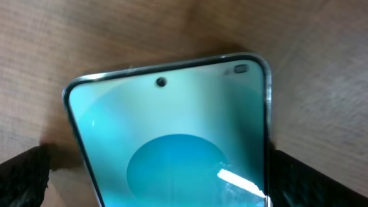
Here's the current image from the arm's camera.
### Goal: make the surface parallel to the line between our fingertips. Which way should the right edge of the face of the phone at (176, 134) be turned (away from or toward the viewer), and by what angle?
turn it away from the viewer by 1 deg

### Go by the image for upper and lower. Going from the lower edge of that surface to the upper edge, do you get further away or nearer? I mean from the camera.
nearer

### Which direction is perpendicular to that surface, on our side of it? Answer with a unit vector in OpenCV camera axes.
(0.08, 0.37, -0.93)

